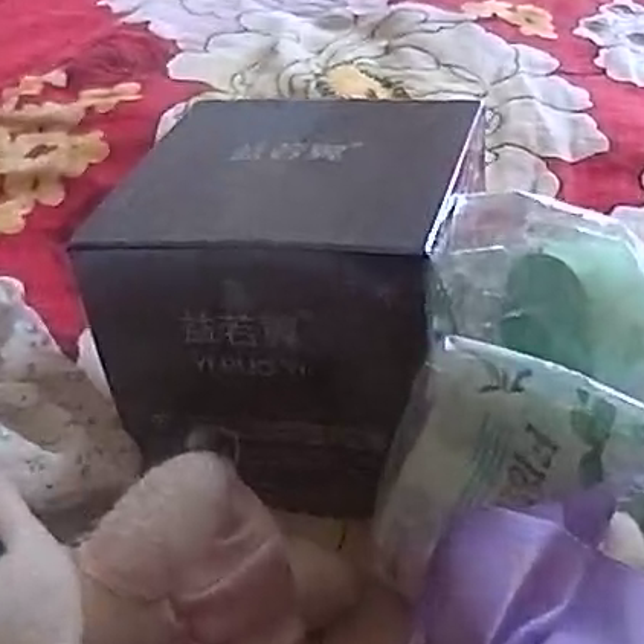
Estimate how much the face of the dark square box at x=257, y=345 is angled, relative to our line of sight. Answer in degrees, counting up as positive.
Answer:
-36
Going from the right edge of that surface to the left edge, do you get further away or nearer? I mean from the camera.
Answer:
further away
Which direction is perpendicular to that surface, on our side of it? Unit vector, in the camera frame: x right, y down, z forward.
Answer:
[-0.27, 0.53, -0.80]
